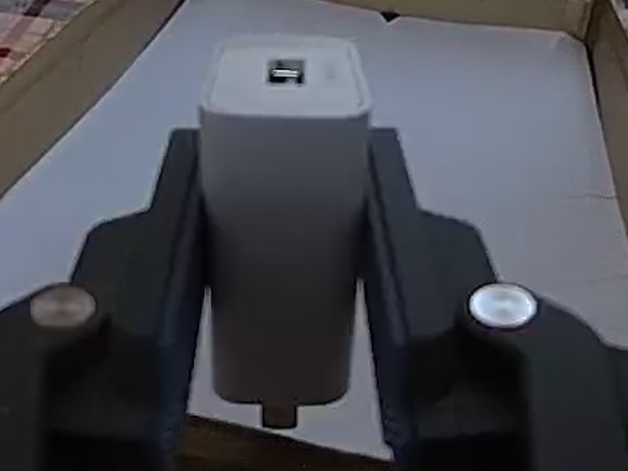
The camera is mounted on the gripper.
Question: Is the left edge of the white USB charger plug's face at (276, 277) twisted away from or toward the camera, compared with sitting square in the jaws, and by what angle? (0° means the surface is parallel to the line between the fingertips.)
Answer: 1° away

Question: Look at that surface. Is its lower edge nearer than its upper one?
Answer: no

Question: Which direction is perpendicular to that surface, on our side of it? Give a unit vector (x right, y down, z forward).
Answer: (0.03, 0.53, -0.85)

